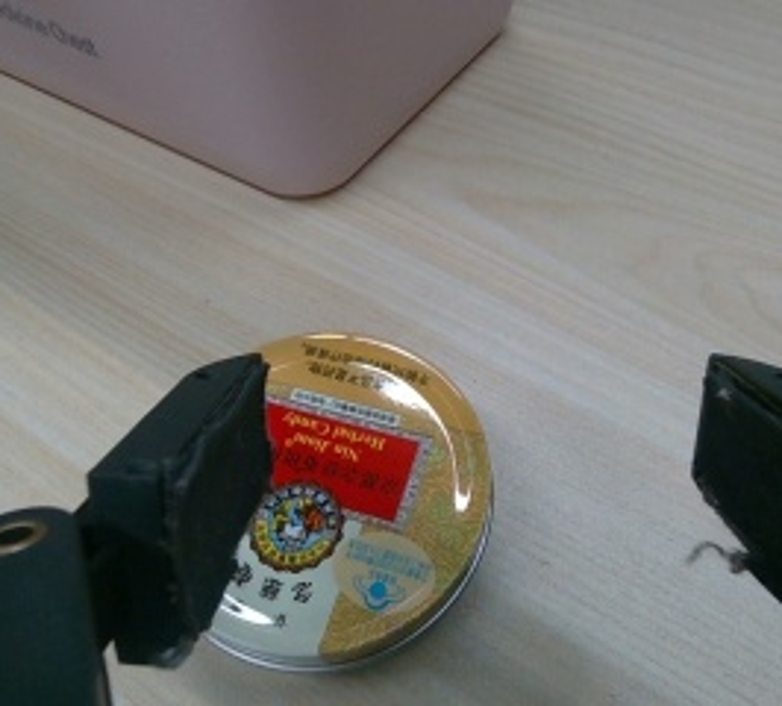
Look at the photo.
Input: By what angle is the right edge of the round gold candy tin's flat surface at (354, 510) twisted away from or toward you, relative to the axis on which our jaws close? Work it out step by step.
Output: Normal (right, down, forward): [-0.04, -0.52, -0.85]
Line between the fingertips: [1.00, 0.01, -0.05]
Result: 0°
